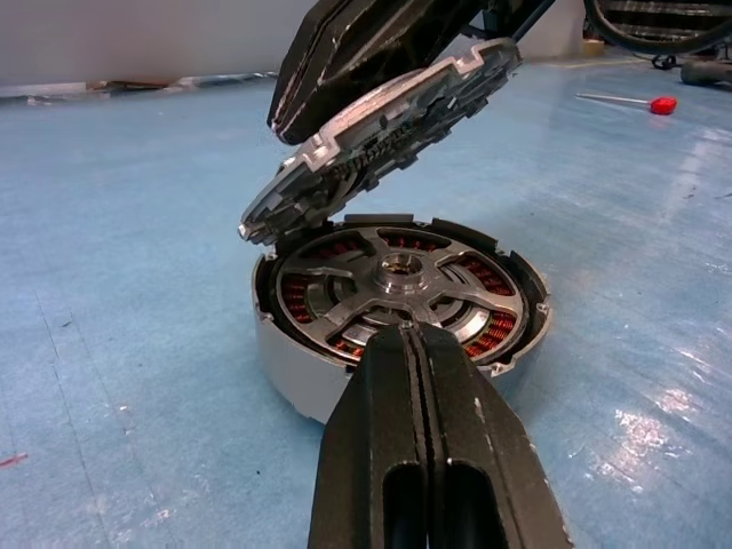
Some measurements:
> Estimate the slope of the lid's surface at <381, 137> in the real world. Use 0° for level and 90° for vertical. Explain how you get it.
Normal (right, down, forward): (0.53, 0.84, -0.07)
Up: (0.05, -0.83, -0.55)
Result: 51 degrees
